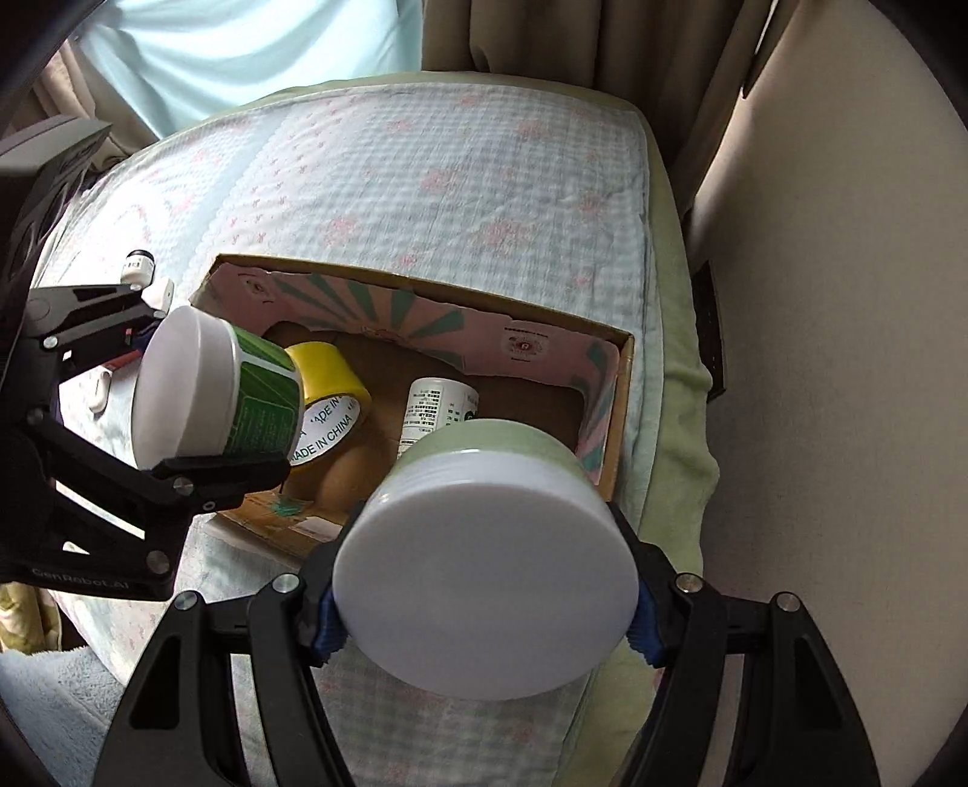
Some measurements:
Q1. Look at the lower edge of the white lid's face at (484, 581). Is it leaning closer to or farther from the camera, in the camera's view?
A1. Farther.

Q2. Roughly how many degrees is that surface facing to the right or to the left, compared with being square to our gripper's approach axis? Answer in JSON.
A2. {"direction": "left", "degrees": 1}

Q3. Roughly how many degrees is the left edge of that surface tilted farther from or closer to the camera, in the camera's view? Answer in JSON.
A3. {"direction": "farther", "degrees": 1}

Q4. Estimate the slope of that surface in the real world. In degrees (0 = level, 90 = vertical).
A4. 22 deg.

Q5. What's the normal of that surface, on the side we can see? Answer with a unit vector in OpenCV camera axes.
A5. (-0.01, 0.09, -1.00)

